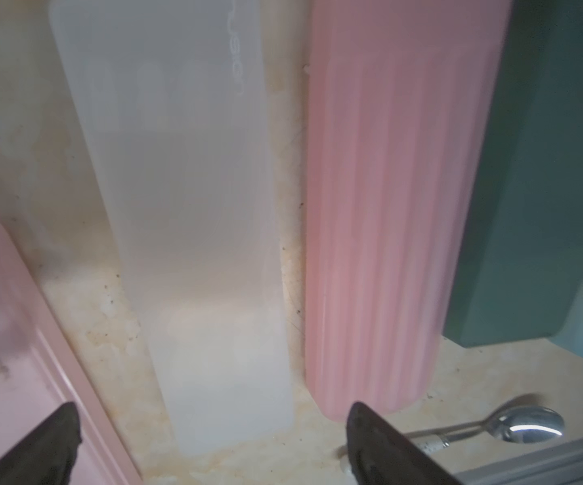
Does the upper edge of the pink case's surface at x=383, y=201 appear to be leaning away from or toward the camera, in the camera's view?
Toward the camera
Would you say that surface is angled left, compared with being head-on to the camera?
No
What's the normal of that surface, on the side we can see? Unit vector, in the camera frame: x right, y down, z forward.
(0.38, 0.30, -0.87)
